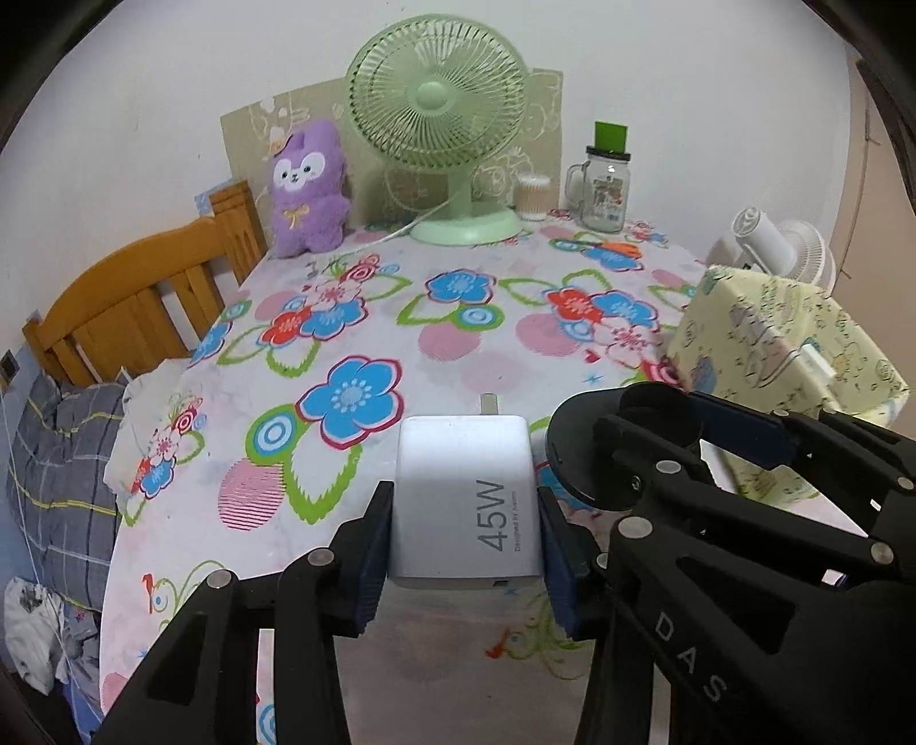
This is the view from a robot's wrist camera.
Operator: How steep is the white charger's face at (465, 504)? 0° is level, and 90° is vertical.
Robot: 5°.
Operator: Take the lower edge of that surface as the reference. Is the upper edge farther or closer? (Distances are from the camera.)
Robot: Farther.
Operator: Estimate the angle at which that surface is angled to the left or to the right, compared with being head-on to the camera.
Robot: 1° to the left.
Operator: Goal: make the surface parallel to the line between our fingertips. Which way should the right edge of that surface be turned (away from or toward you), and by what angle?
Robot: Turn it 2° away from me.
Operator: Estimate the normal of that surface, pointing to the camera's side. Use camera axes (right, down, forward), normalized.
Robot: (-0.03, -0.69, -0.73)
